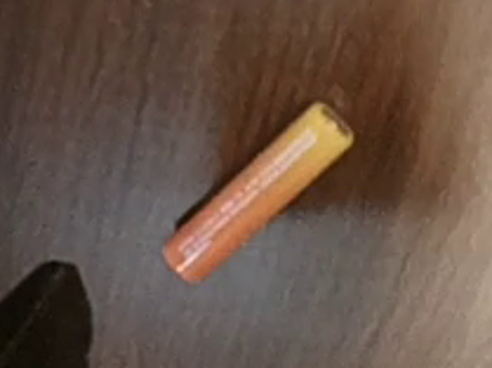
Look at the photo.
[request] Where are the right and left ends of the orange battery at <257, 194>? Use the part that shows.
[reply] <341, 118> and <171, 268>
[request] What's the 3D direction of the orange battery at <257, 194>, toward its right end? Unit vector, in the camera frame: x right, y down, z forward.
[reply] x=0.69, y=-0.63, z=-0.35
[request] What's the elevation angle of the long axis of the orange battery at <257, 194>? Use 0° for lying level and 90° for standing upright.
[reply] 1°.
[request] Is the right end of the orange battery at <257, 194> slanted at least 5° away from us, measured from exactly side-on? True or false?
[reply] False.
